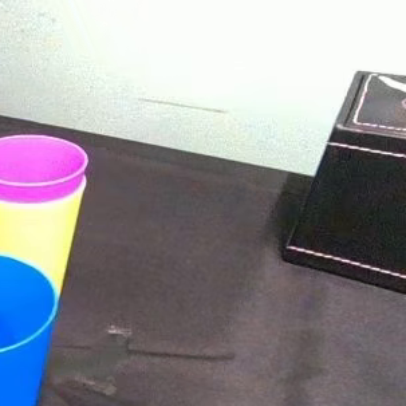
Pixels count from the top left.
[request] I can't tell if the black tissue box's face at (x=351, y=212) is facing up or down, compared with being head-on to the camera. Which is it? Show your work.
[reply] Normal (right, down, forward): [-0.27, 0.42, -0.87]
Result: Down.
